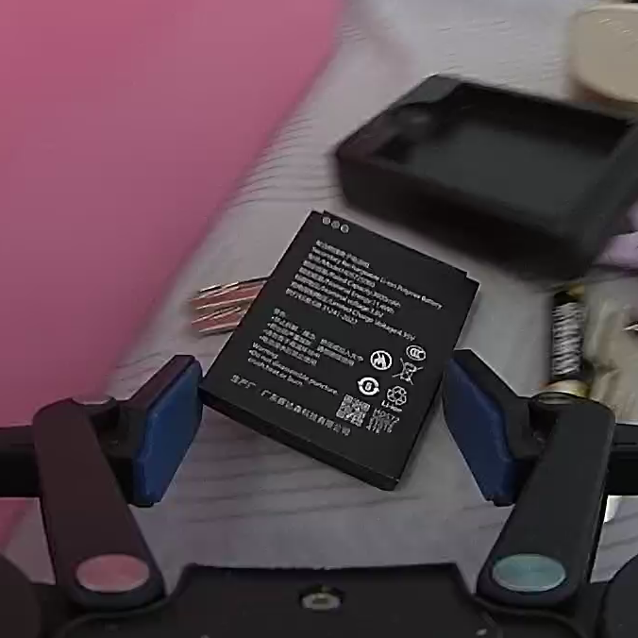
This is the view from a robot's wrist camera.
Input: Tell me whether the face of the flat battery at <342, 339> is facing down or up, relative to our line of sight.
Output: Up
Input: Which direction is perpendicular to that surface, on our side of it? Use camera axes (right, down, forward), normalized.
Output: x=0.13, y=-0.34, z=-0.93
